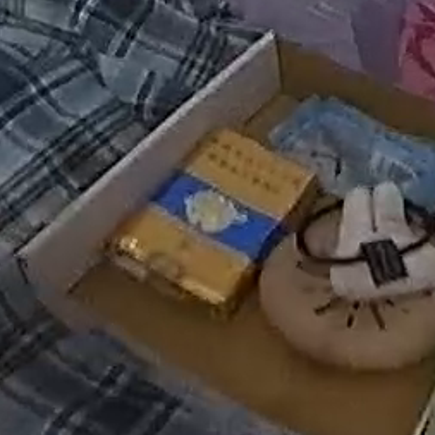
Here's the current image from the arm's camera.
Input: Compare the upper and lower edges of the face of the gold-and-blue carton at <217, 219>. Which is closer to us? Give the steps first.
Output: Normal (right, down, forward): (0.01, -0.54, -0.84)
Result: The lower edge.
